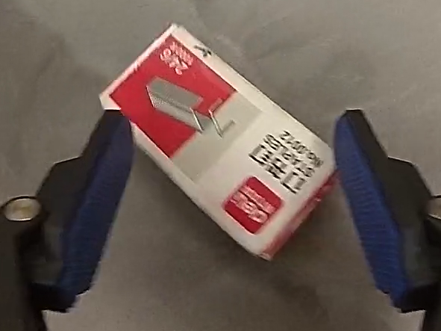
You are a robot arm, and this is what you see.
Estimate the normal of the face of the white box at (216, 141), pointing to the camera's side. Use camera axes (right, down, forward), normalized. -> [-0.16, -0.20, -0.97]
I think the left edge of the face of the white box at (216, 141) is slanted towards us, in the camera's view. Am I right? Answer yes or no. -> no
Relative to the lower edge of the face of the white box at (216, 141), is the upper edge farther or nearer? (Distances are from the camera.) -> farther
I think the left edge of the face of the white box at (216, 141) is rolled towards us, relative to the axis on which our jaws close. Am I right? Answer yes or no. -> no
